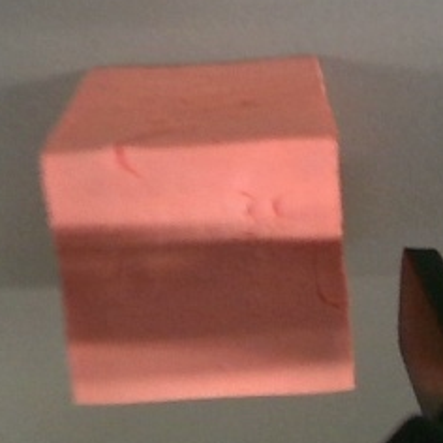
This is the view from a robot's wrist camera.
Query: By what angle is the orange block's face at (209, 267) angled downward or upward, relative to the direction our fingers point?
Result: 6° downward
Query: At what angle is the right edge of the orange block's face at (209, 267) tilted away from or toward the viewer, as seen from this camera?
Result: 3° toward the viewer
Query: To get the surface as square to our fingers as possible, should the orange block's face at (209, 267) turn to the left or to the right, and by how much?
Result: Turn it 1° to the right
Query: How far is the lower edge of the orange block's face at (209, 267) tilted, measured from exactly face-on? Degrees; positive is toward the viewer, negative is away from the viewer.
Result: -30
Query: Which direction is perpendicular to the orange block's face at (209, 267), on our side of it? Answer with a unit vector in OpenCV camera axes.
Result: x=-0.03, y=0.46, z=-0.89
